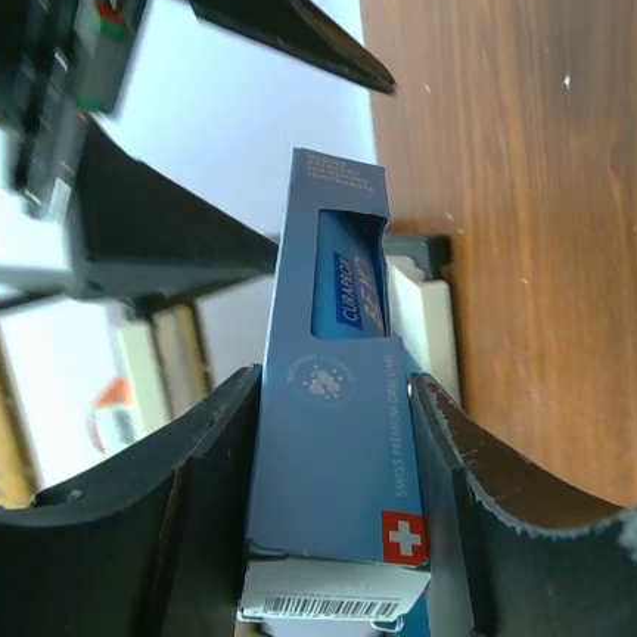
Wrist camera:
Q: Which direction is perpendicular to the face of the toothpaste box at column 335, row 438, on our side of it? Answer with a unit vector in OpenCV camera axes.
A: (0.15, -0.71, -0.69)
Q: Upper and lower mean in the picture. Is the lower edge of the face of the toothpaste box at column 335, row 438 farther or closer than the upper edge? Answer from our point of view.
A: closer
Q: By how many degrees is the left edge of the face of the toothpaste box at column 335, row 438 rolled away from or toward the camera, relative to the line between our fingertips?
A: 11° toward
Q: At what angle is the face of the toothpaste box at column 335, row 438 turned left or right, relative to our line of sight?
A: 12° right
